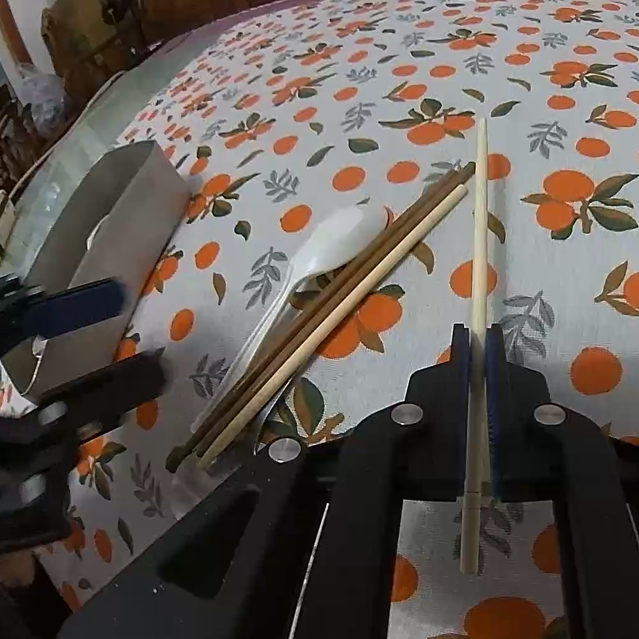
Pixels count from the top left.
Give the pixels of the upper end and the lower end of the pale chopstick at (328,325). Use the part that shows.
(465,186) and (201,466)
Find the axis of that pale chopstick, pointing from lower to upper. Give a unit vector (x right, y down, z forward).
[0.70, -0.71, 0.08]
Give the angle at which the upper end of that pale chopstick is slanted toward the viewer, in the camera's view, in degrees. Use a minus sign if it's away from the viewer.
-6
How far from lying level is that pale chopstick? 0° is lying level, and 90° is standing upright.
2°
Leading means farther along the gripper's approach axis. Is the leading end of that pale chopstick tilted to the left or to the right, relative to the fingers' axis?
to the right
